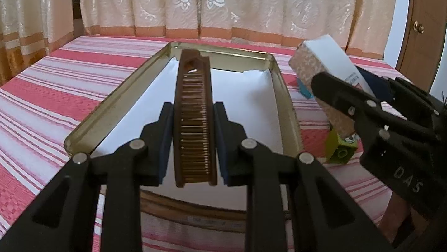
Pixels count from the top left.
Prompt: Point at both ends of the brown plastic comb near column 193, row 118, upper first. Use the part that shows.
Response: column 193, row 49 and column 194, row 188

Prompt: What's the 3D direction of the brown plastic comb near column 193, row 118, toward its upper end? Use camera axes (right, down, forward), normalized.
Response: [-0.09, -0.93, 0.37]

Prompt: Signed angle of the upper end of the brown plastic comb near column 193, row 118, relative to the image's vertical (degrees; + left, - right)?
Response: 0

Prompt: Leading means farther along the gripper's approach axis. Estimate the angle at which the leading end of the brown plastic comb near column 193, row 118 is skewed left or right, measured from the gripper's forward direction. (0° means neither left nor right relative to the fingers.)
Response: 0 deg

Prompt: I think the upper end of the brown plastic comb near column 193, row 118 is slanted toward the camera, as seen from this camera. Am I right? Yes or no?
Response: No

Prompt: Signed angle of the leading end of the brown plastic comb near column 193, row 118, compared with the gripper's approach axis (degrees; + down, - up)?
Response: -33

